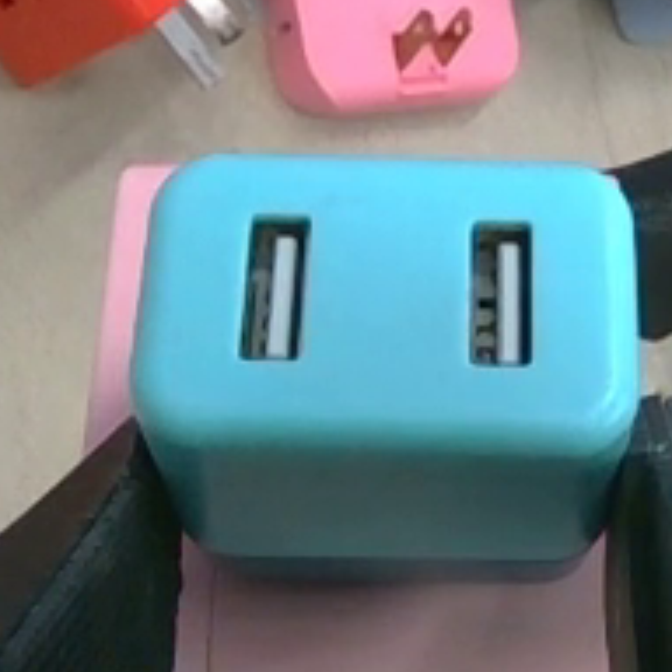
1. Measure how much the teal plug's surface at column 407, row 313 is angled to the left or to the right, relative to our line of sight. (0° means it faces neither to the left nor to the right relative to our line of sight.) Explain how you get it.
Normal (right, down, forward): (-0.10, -0.32, -0.94)
Result: 3 deg left
